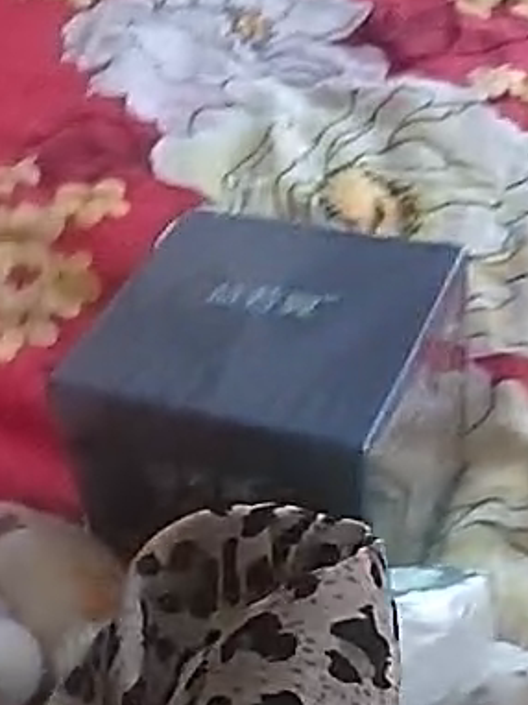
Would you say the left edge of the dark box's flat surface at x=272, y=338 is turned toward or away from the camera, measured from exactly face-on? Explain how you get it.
Normal (right, down, forward): (-0.12, -0.77, -0.63)
Result: away from the camera
